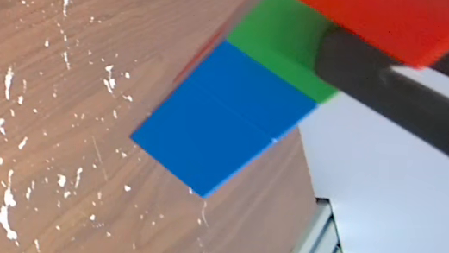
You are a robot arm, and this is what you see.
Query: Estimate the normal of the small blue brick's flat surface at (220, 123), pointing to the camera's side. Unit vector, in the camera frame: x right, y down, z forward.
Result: x=-0.38, y=0.43, z=-0.82
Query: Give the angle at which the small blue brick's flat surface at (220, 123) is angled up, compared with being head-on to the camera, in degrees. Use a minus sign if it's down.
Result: -28
